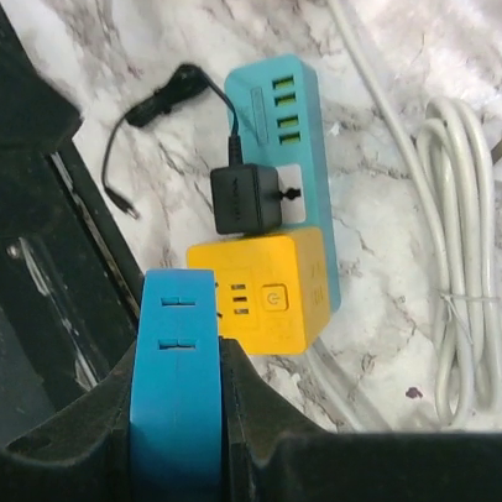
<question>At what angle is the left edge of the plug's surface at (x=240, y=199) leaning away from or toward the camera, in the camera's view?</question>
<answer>20° away from the camera.</answer>
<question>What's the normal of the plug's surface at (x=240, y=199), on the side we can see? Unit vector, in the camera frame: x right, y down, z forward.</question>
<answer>x=-0.32, y=0.12, z=-0.94</answer>
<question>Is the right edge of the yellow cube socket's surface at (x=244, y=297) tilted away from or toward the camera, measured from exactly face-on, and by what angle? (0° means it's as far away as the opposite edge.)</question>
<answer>22° toward the camera.</answer>
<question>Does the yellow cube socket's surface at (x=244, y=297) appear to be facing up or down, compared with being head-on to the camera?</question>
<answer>Down.</answer>
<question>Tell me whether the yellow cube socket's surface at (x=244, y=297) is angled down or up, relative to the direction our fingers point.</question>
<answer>Up.</answer>
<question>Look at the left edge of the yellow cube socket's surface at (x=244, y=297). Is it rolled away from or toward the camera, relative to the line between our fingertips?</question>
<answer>Away from the camera.</answer>
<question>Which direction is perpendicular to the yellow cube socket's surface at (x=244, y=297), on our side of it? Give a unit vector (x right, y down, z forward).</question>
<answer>x=-0.36, y=0.12, z=-0.93</answer>
